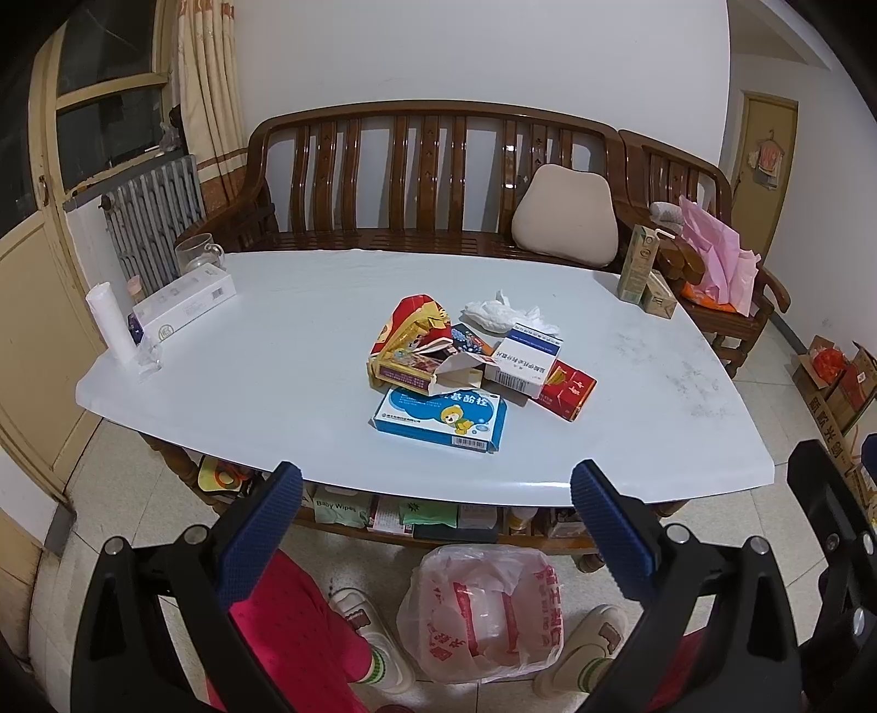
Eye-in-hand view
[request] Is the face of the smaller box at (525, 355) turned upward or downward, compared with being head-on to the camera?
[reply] upward
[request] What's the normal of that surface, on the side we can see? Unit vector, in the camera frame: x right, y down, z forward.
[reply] x=0.01, y=-0.75, z=-0.66
